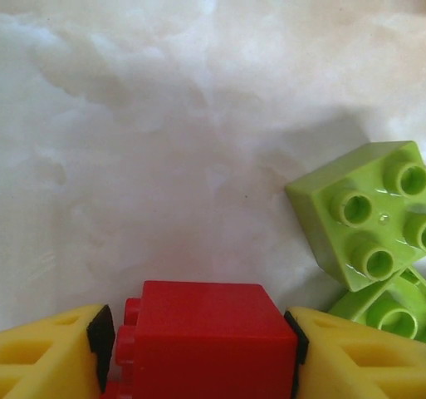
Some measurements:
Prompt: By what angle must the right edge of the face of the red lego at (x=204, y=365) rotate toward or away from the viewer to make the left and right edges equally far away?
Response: turn it toward the viewer by 6°

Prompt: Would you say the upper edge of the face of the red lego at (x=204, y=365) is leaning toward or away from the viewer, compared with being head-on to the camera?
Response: toward

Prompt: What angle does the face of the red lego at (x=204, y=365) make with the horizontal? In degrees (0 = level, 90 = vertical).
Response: 3°

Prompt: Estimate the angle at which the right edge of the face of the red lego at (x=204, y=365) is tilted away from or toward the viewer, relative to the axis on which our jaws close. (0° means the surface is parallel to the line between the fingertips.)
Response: away by 4°

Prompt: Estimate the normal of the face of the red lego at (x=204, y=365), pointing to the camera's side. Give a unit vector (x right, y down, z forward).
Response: [0.12, 0.08, -0.99]

